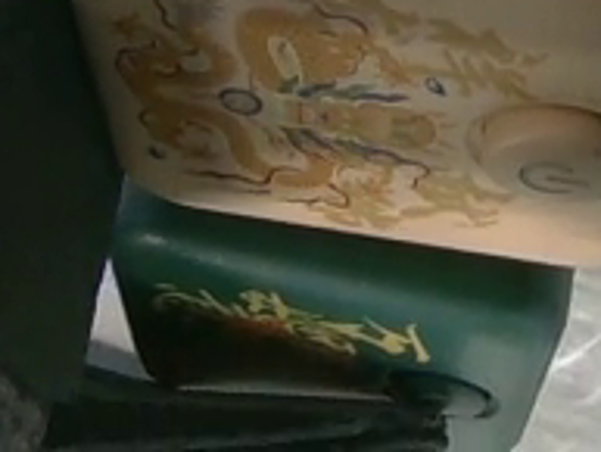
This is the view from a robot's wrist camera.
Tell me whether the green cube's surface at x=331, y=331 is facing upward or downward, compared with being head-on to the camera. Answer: Down.
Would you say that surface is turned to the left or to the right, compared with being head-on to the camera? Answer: Left.
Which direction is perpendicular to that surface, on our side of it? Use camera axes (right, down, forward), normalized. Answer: x=-0.22, y=0.85, z=-0.48
